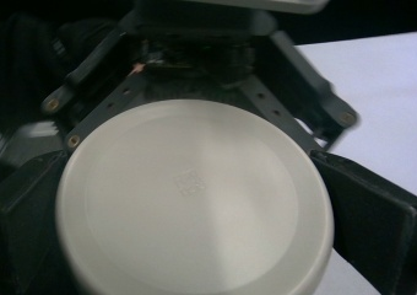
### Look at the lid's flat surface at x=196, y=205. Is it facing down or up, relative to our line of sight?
Up.

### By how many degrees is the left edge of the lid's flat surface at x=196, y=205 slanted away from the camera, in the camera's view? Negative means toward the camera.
-7

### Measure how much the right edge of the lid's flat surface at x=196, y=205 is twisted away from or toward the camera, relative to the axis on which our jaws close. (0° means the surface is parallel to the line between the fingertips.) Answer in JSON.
{"direction": "none", "degrees": 0}

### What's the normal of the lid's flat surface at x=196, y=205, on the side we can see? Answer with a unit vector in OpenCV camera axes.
(0.14, -0.60, -0.79)

